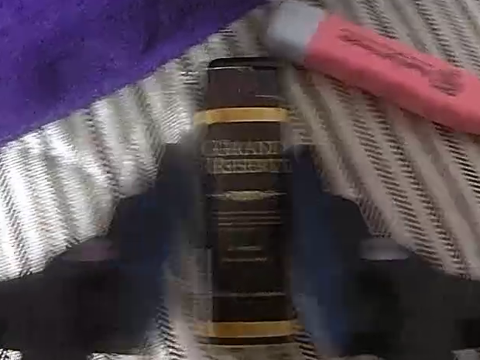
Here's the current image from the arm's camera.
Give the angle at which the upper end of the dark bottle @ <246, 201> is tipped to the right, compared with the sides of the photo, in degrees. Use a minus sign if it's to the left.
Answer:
-2
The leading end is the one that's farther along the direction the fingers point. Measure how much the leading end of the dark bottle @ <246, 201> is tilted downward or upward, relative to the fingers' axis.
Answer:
49° upward
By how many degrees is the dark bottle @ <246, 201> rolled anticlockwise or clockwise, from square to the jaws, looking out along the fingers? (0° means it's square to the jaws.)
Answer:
2° anticlockwise
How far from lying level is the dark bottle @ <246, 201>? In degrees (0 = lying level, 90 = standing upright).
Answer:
3°
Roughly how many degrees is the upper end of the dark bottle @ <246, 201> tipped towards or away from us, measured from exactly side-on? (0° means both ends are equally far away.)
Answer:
7° away from us
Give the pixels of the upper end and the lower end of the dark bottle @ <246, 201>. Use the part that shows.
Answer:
<241, 55> and <250, 345>
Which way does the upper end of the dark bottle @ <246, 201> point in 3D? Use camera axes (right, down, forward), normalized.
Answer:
x=-0.03, y=-0.99, z=0.15
